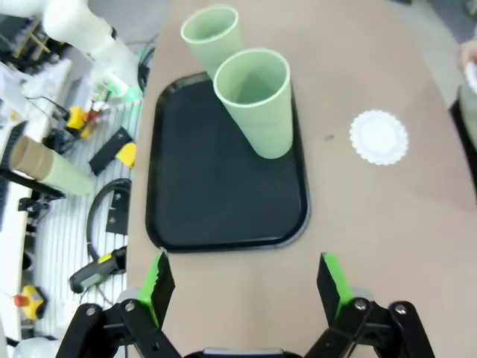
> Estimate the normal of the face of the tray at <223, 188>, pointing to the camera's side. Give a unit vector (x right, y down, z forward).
(-0.25, -0.34, -0.90)
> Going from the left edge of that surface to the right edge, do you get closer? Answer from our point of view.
Yes
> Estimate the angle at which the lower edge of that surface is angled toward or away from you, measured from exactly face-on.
19 deg toward me
